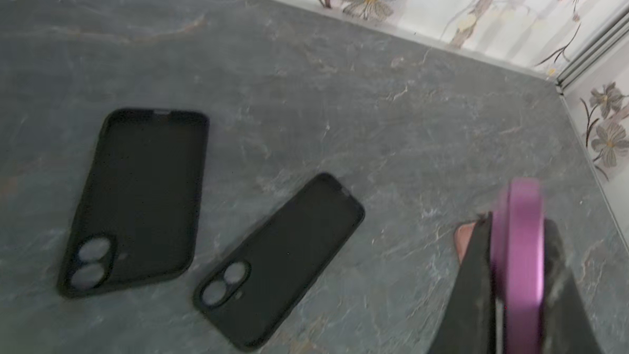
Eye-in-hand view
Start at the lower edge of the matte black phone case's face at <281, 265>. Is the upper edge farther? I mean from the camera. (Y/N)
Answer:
Y
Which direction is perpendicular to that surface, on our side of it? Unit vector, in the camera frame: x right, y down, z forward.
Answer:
x=0.31, y=-0.41, z=-0.86
